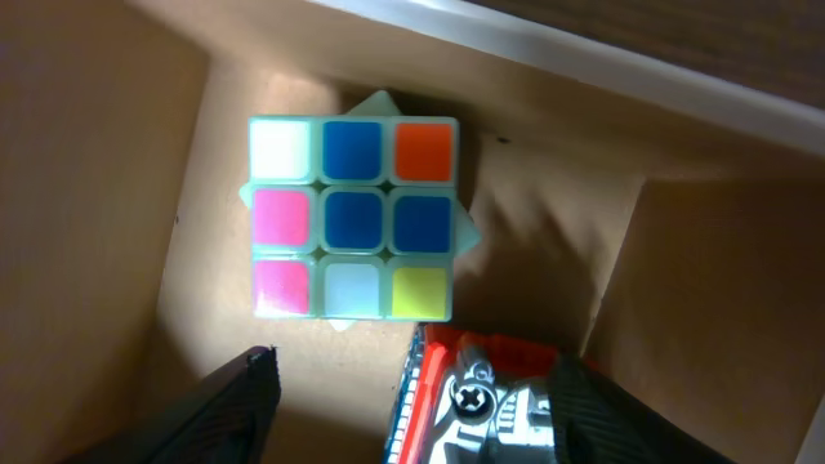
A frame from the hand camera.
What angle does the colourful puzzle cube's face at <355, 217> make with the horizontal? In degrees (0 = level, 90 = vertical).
1°.
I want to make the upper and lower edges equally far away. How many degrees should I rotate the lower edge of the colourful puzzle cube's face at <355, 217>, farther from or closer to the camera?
Turn it 4° closer to the camera.
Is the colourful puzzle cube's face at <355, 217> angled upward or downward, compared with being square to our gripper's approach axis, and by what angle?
19° upward.
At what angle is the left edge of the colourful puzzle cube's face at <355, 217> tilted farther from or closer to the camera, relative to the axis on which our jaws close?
1° farther from the camera.
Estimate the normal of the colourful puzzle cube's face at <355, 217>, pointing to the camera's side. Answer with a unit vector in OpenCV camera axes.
x=-0.02, y=0.10, z=-0.99
